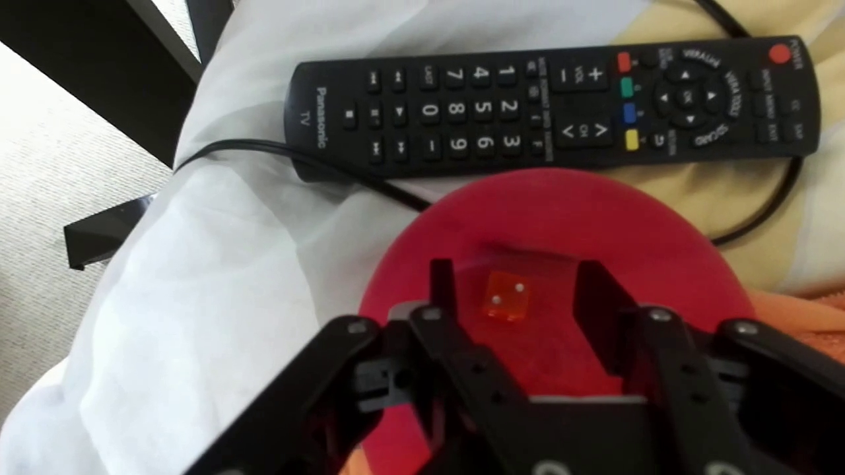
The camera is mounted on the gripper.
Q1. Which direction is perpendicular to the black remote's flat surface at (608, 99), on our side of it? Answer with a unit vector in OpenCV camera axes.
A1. x=-0.03, y=-0.13, z=-0.99

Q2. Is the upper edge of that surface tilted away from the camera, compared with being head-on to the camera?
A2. yes

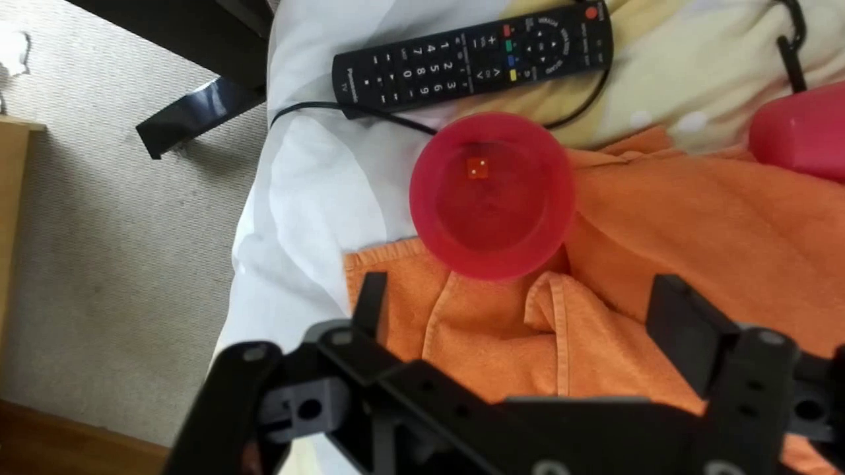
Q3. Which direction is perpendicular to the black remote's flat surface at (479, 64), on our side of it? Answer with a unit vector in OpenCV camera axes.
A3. x=-0.08, y=0.22, z=-0.97

